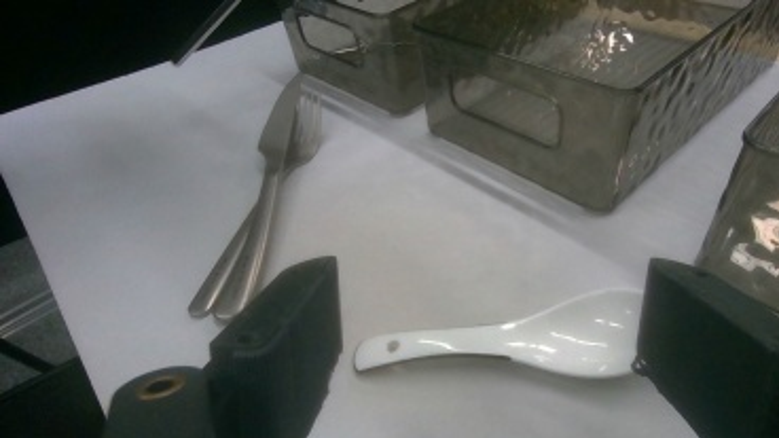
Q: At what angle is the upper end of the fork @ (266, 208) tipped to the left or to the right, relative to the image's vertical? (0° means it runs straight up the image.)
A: 27° to the right
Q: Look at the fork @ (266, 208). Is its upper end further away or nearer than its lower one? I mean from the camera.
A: Further away
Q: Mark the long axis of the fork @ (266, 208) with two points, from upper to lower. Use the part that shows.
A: (322, 98) and (208, 321)
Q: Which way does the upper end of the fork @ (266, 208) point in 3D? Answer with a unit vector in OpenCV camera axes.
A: [0.17, -0.69, 0.70]
